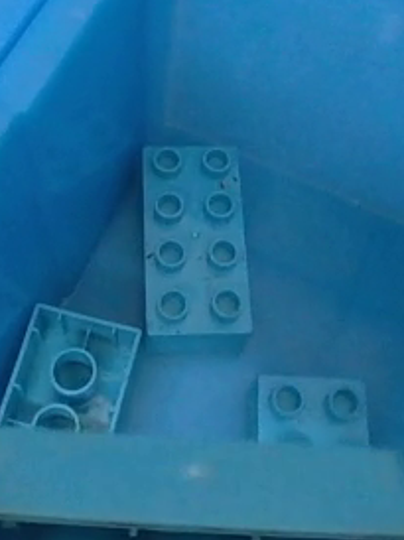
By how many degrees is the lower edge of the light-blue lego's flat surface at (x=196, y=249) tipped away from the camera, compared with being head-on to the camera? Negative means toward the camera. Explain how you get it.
Normal (right, down, forward): (0.10, -0.37, -0.92)
Result: -24
